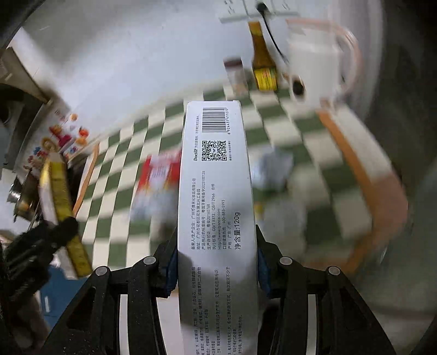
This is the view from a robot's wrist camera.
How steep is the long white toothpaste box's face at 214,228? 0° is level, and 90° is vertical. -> 19 deg
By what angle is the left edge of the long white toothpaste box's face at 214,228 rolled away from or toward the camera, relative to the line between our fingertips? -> toward by 1 deg
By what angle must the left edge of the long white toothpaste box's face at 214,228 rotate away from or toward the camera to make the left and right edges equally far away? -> 0 deg
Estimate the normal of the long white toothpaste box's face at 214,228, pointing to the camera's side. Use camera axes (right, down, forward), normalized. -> [0.02, -0.41, -0.91]
